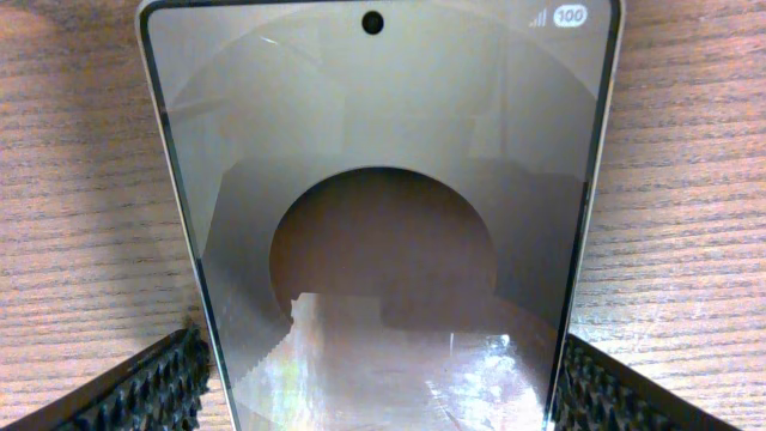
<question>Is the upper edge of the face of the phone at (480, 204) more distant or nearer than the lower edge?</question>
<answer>Nearer.</answer>
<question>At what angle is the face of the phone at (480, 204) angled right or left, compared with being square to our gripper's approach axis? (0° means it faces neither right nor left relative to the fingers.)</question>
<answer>1 degree left.</answer>
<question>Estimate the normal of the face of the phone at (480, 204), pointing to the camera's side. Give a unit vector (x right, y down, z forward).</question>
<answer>(-0.03, 0.39, -0.92)</answer>
